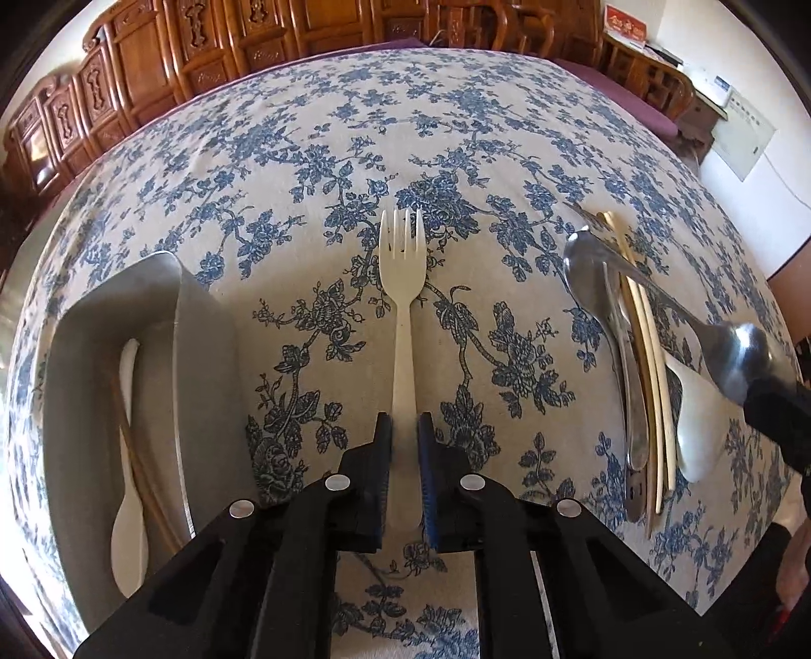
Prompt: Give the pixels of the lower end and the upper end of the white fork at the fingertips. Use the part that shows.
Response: column 407, row 531 and column 400, row 209

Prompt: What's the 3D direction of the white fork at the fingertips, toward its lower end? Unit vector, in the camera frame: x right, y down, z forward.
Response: [0.02, 0.88, -0.47]

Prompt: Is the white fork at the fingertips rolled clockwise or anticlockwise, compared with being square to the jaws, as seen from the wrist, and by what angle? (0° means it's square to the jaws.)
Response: anticlockwise by 2°

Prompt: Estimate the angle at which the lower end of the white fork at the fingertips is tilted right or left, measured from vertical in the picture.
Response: right by 1°

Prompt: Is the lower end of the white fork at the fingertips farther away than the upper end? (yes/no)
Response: no

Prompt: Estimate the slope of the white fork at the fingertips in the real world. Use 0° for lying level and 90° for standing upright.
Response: 3°

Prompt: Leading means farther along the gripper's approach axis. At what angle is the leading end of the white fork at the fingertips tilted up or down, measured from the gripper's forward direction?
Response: up by 49°

